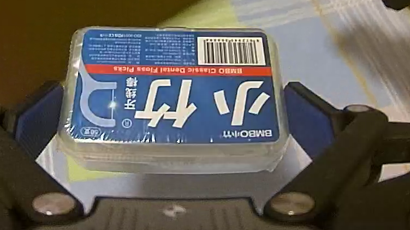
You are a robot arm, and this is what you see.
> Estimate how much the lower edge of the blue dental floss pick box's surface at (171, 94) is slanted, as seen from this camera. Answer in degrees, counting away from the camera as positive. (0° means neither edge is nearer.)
-23
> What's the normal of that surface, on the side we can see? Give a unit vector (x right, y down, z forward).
x=0.09, y=-0.34, z=-0.94
